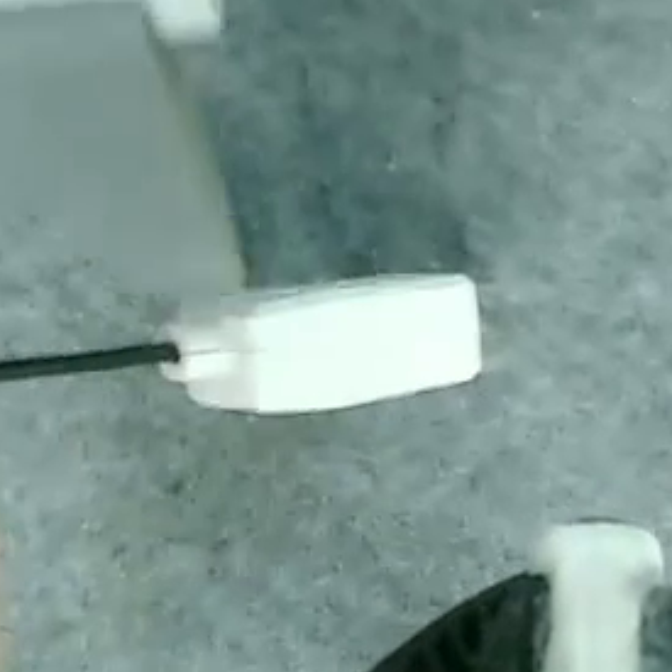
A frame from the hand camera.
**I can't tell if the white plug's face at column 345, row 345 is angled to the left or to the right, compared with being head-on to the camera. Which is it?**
To the right

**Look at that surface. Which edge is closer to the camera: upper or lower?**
The upper edge

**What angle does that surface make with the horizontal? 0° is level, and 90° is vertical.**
37 degrees

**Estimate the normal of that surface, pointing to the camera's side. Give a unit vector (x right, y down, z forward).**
[0.36, 0.14, -0.92]

